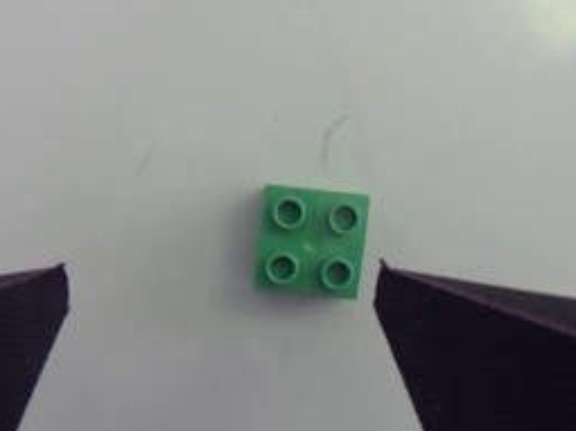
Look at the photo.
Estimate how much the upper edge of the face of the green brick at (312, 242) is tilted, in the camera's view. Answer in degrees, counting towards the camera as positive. 7
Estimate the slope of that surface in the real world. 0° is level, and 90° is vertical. 3°.
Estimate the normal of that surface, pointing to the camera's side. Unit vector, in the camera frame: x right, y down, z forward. [-0.02, 0.06, -1.00]
